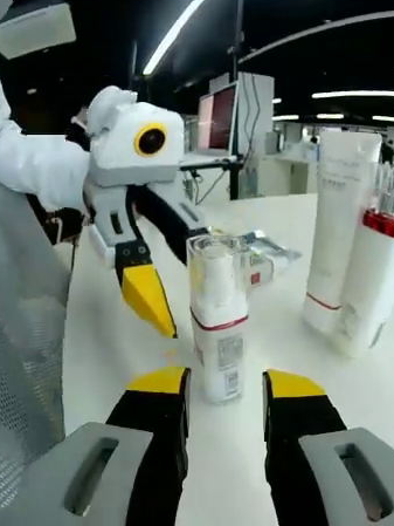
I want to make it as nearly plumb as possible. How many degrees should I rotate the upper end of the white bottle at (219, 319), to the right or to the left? turn it to the right by 1 deg
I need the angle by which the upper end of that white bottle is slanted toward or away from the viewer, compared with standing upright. away from the viewer by 6 deg
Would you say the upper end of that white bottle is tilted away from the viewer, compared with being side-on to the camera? no
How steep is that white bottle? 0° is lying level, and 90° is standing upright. 84 deg
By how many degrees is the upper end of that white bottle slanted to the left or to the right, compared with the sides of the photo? to the left by 3 deg
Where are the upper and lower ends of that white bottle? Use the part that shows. (216, 235) and (224, 402)
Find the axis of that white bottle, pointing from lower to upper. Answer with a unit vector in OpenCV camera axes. (-0.07, -0.93, -0.36)
